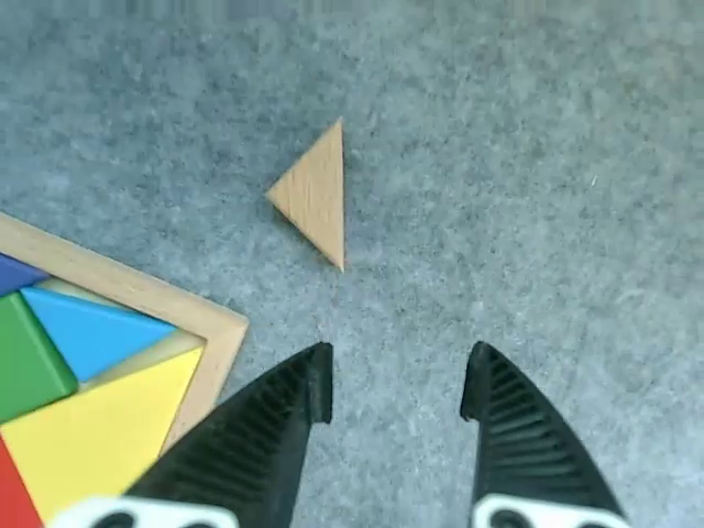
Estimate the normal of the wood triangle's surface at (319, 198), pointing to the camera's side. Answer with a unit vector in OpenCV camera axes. (0.03, 0.10, -0.99)
